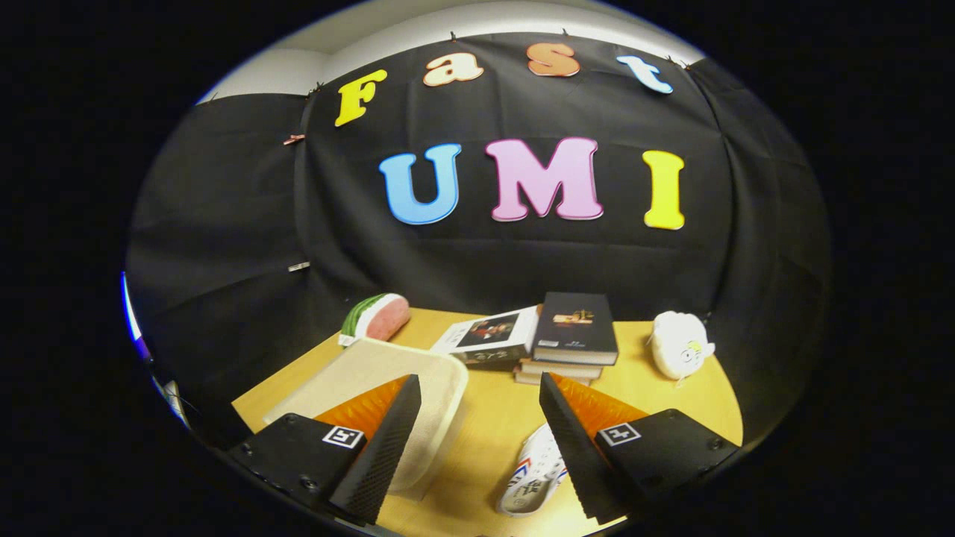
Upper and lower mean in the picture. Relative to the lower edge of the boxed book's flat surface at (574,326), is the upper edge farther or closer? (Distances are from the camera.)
farther
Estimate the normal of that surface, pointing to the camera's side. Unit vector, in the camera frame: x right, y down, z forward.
x=-0.07, y=-0.95, z=-0.30
